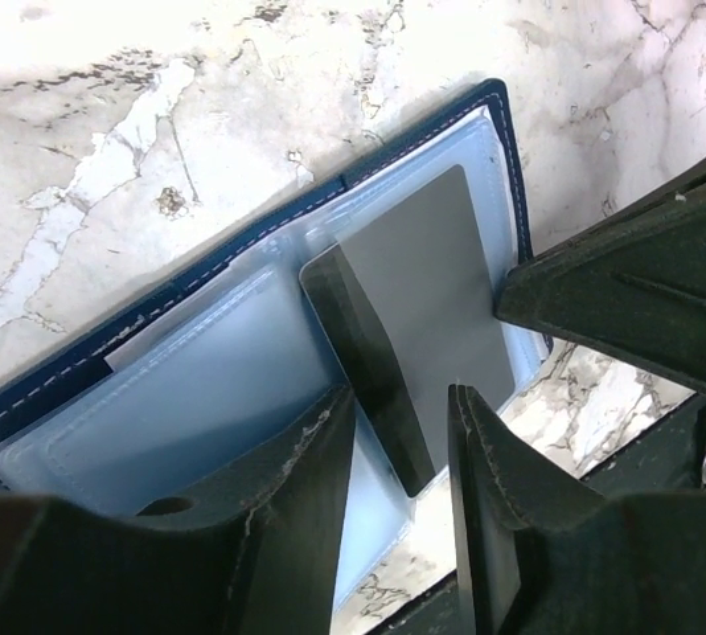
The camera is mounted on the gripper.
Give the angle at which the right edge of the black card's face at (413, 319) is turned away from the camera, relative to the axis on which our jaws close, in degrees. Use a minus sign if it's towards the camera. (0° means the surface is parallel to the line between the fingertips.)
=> 40
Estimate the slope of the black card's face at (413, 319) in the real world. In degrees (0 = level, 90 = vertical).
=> 2 degrees
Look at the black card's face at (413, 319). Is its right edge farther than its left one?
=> yep
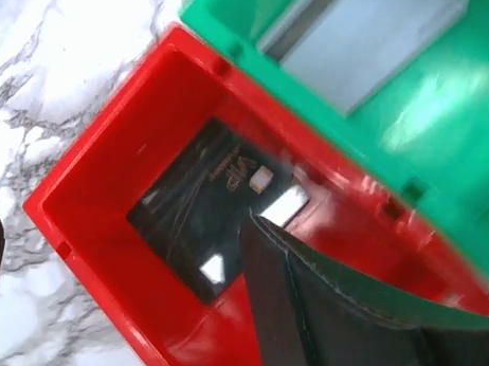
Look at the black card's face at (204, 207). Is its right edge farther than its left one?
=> nope
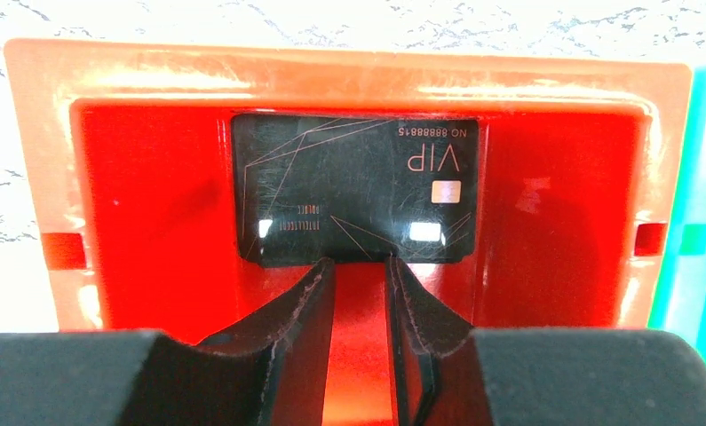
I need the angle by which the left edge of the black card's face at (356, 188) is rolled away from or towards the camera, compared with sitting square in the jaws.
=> towards by 4 degrees
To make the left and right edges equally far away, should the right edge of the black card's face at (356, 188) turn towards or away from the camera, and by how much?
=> turn it towards the camera by 1 degree
